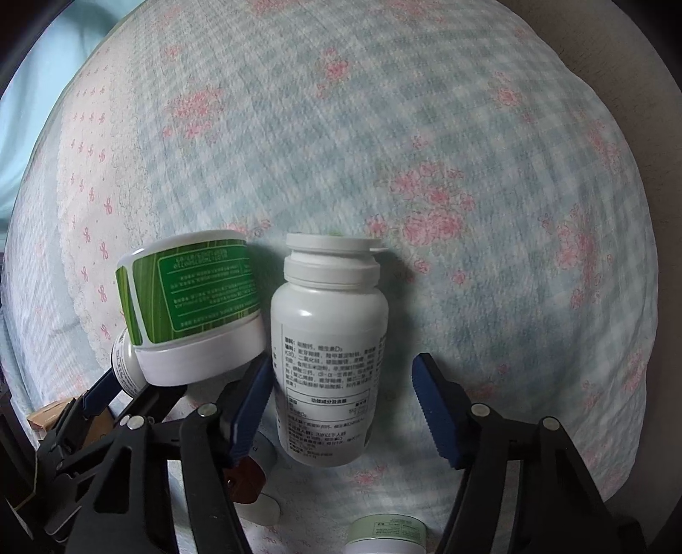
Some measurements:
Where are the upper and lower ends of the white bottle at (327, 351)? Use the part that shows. (332, 235) and (324, 467)
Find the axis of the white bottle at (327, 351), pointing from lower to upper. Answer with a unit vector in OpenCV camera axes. [0.05, -1.00, -0.08]
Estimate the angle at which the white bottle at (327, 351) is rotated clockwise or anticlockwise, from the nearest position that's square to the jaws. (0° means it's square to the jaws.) Clockwise by 2°
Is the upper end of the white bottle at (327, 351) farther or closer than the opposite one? Closer
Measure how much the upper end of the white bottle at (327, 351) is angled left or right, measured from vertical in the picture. Right by 2°
